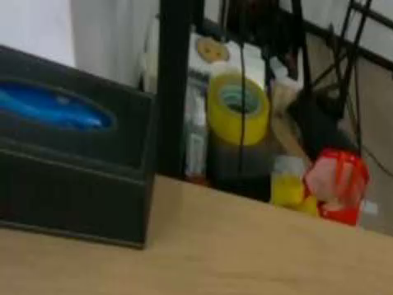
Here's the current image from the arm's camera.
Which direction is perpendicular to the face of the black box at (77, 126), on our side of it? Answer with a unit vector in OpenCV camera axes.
(0.13, -0.77, -0.62)

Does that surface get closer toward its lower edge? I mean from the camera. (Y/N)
Y

